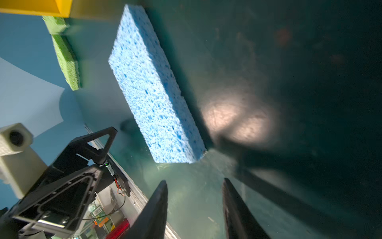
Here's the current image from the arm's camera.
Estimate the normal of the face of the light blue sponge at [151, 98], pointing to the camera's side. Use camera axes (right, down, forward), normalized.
[-0.64, 0.38, -0.67]
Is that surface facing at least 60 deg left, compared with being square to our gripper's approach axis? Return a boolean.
false
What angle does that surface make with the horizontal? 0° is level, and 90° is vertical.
1 deg
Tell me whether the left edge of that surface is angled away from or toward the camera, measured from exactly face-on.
away from the camera
